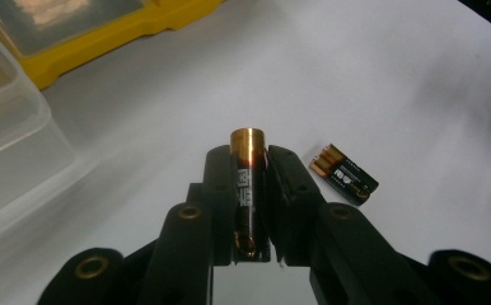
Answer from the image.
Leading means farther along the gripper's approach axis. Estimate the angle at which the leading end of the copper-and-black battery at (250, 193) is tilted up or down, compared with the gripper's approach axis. up by 42°
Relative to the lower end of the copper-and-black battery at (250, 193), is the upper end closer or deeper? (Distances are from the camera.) deeper
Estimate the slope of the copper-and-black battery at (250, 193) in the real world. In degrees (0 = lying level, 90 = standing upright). 4°
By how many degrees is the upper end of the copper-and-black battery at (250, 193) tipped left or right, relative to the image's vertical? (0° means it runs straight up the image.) 0°
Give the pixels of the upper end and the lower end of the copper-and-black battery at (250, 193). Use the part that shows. (250, 128) and (251, 262)
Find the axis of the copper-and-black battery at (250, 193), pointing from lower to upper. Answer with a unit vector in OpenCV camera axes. [0.00, -0.87, 0.49]
